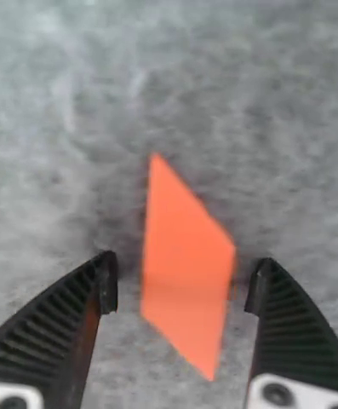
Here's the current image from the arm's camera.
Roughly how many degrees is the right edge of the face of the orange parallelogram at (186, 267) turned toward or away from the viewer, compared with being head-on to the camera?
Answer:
away from the viewer by 4°
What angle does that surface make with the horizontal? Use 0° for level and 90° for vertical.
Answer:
3°
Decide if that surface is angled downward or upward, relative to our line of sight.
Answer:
downward
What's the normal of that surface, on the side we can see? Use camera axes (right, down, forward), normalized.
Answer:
(0.02, 0.30, -0.95)
